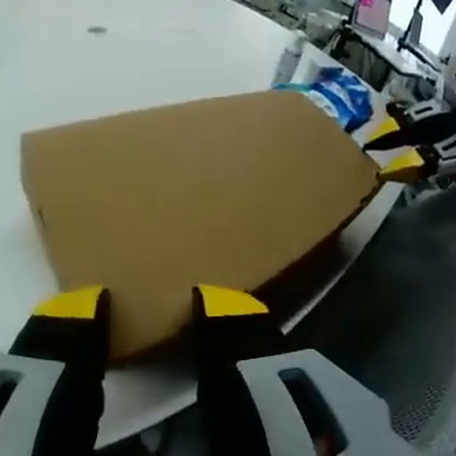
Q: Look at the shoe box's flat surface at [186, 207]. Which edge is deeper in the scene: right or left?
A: right
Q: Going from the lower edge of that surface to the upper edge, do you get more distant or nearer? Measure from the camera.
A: more distant
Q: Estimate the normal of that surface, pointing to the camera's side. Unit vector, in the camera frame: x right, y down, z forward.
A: [0.36, -0.50, -0.78]
